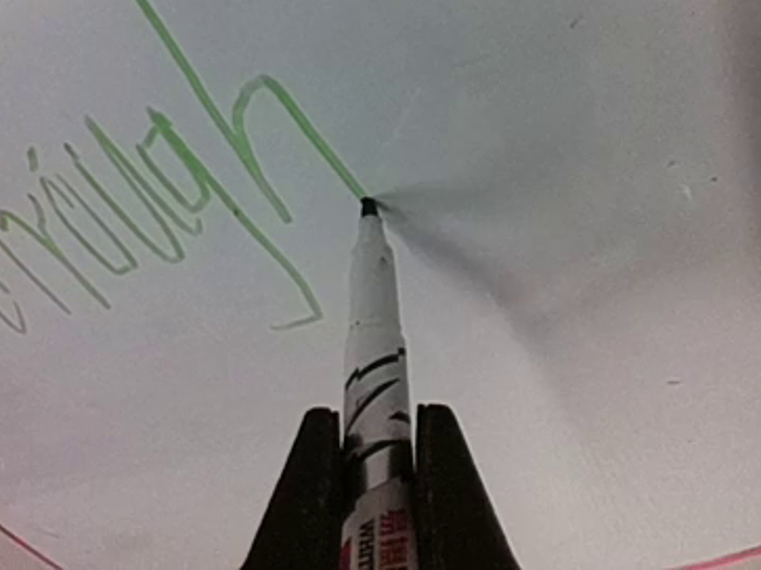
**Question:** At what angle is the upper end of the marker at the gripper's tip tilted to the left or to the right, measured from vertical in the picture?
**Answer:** To the left by 1 degree

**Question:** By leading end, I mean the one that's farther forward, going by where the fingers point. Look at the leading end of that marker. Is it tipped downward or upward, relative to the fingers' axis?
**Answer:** Downward

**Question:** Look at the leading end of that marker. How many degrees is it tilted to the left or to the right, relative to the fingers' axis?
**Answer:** To the left by 1 degree

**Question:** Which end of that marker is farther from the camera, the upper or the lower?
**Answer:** The upper end

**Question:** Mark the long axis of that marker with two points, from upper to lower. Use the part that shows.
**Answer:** (372, 197) and (381, 569)

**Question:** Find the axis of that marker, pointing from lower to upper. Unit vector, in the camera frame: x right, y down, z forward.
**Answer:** (-0.02, -0.50, 0.87)

